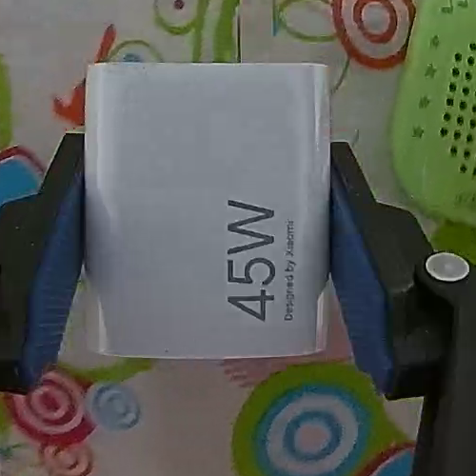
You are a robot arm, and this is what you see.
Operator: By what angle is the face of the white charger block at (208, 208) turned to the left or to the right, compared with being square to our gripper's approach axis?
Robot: 3° left
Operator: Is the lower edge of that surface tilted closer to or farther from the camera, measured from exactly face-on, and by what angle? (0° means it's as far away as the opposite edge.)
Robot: 7° farther
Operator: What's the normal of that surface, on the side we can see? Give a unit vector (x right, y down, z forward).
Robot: x=0.04, y=0.17, z=-0.99
